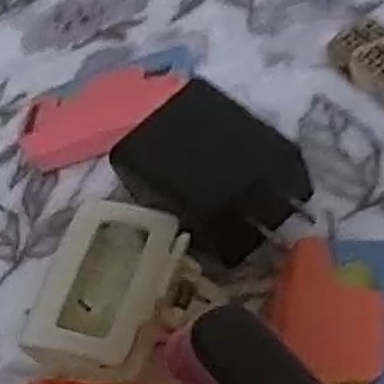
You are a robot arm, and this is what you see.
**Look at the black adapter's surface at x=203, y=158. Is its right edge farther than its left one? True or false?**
False

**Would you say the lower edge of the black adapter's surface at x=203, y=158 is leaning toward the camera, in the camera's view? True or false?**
True

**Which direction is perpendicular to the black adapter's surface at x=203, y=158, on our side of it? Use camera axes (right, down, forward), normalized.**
[-0.31, -0.57, -0.76]

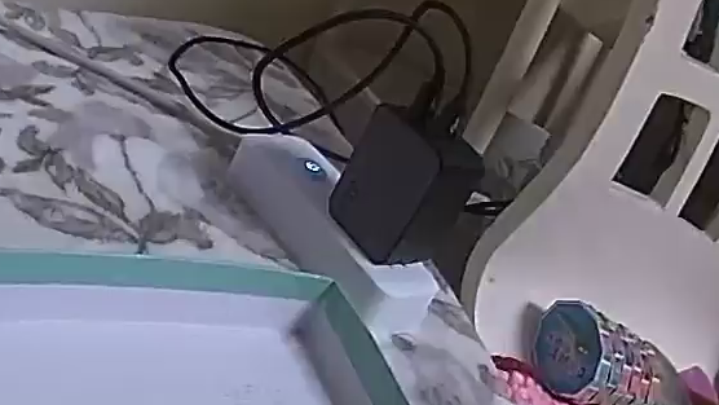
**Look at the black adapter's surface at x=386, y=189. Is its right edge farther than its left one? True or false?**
False

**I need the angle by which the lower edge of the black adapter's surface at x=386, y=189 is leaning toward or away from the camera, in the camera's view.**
Away by 3°

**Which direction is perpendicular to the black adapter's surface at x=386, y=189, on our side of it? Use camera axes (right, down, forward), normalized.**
[-0.63, 0.05, -0.78]

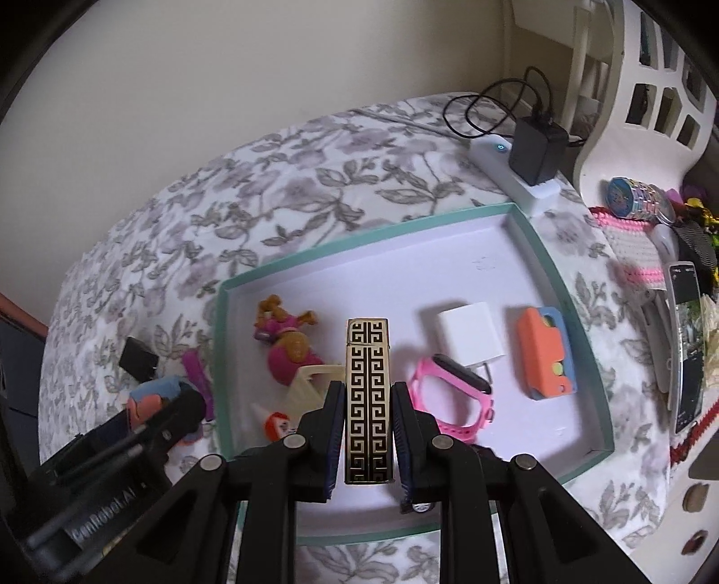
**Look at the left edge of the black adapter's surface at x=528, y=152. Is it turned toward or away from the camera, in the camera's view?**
Away

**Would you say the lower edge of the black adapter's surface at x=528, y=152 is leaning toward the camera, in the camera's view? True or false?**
False

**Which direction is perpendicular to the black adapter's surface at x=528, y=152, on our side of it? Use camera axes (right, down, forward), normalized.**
[-0.88, 0.47, -0.03]

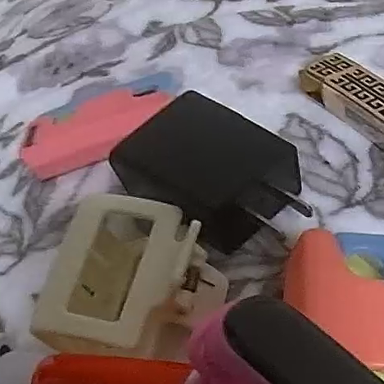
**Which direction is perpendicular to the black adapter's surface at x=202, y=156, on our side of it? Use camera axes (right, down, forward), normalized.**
[-0.22, -0.61, -0.76]

